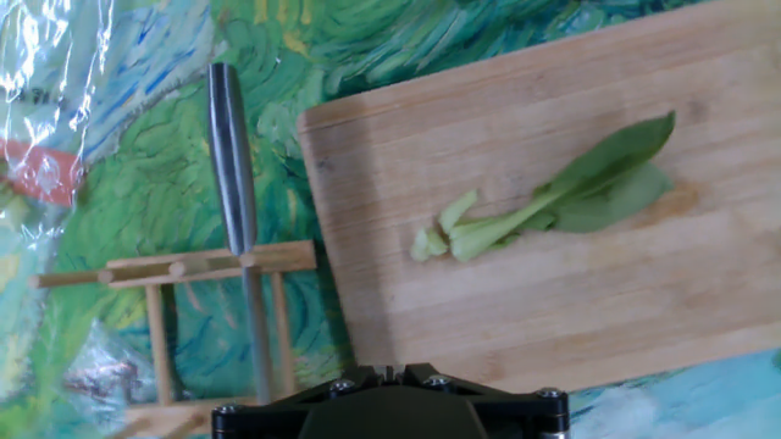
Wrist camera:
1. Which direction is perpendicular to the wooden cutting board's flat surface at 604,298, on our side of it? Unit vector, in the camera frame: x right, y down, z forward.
[-0.12, -0.01, -0.99]
